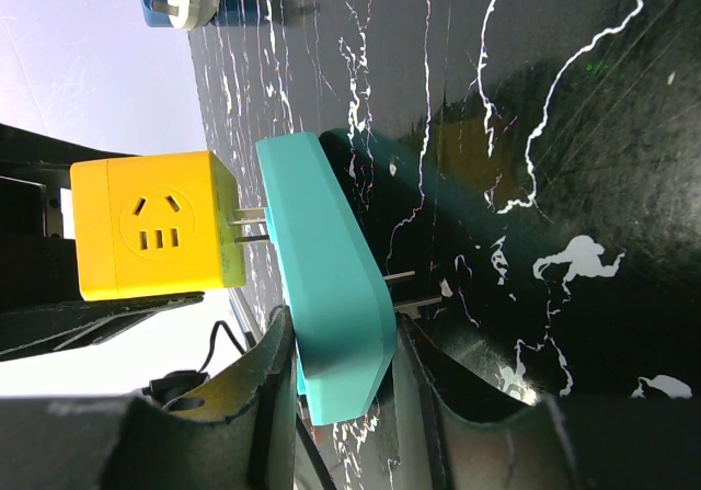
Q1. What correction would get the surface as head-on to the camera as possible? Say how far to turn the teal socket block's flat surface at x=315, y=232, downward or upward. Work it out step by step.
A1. Normal (right, down, forward): x=-0.06, y=-0.77, z=-0.63
Result: Turn it down by 53°

